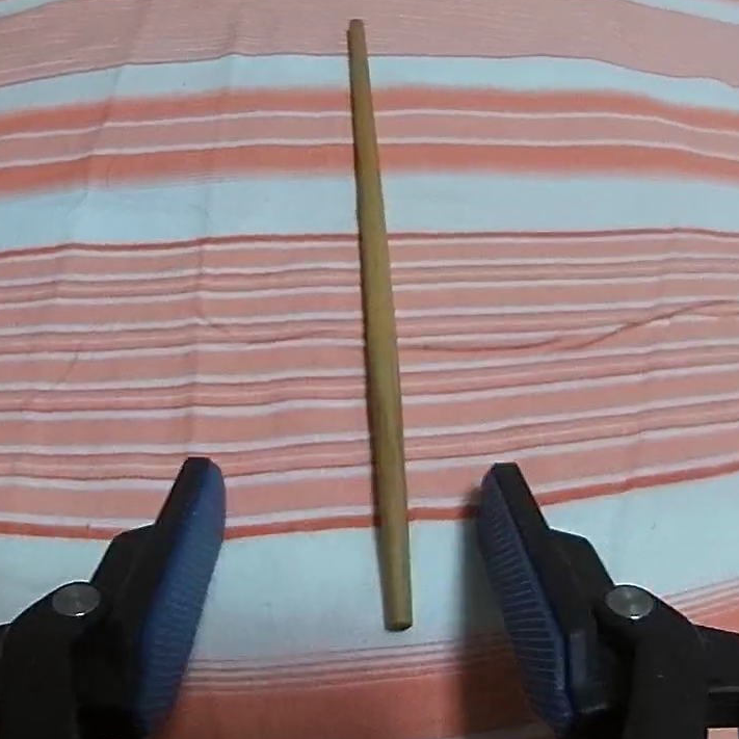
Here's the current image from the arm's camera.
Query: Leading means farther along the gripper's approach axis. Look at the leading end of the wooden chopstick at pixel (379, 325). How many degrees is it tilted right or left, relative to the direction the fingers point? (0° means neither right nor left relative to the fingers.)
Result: Left by 2°.
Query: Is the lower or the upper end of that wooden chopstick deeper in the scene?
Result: Upper.
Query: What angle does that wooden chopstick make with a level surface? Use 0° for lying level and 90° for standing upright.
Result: 1°.
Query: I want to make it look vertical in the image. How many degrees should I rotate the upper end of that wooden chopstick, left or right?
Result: Turn it right by 4°.
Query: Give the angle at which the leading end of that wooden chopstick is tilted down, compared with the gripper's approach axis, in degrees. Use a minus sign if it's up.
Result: -35
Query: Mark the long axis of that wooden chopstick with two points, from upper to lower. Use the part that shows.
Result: (354, 20) and (400, 630)
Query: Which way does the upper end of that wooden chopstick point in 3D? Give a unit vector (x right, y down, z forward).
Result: x=-0.05, y=-0.82, z=0.58
